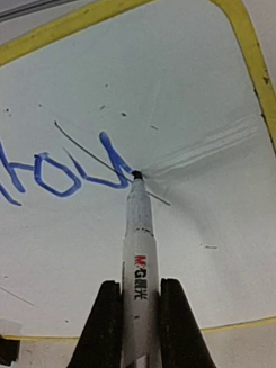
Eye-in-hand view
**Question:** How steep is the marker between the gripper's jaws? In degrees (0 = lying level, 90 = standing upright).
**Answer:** 29 degrees

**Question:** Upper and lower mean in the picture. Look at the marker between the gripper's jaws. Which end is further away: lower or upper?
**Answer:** the upper end

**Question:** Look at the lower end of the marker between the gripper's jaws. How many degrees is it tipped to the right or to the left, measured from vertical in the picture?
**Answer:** to the right by 1 degree

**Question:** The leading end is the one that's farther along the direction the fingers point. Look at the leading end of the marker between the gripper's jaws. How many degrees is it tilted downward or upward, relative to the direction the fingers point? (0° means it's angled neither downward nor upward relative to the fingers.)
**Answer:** downward by 8 degrees

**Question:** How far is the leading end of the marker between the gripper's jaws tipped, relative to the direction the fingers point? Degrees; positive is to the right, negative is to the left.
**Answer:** -1

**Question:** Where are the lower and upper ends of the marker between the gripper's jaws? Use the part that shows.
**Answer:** (142, 367) and (138, 171)

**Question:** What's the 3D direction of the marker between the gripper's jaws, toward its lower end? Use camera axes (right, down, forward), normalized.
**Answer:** (0.01, 0.51, -0.86)

